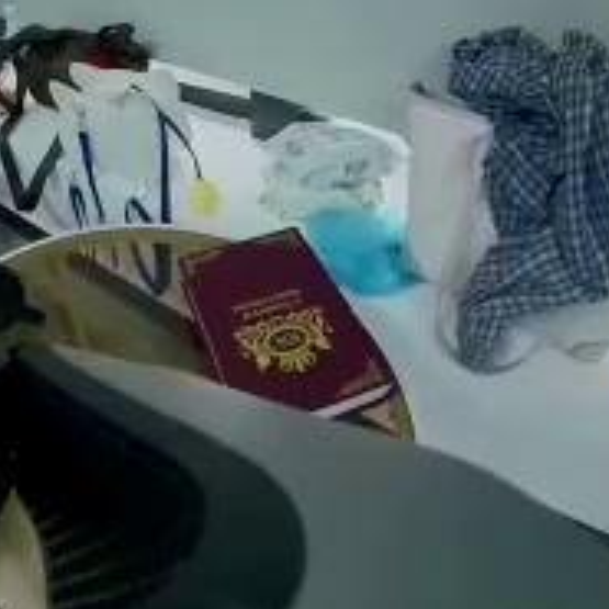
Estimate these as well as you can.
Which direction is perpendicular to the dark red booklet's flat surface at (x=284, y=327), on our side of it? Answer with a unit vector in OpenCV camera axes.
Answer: x=0.10, y=-0.58, z=-0.81
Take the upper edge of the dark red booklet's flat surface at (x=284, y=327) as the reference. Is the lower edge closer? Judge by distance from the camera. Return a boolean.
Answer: true
